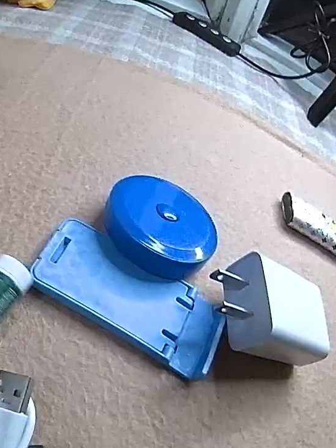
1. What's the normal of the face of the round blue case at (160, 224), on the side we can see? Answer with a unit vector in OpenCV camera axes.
(0.40, -0.63, -0.67)
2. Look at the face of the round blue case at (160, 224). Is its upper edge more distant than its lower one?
yep
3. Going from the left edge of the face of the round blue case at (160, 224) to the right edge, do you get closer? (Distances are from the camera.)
nope
